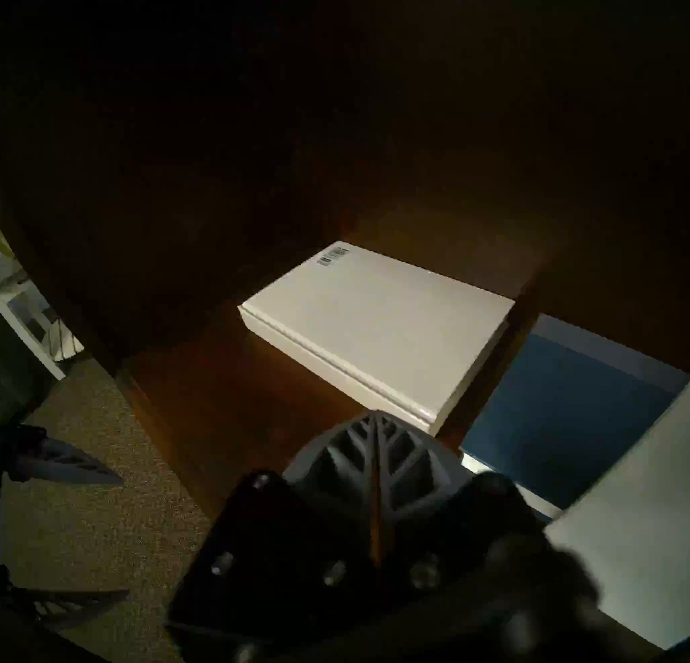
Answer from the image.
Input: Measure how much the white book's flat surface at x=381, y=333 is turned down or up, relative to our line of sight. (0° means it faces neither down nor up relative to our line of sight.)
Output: Up by 45°.
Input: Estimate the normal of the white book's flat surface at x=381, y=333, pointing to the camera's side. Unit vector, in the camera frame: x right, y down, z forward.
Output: x=-0.16, y=-0.71, z=-0.69
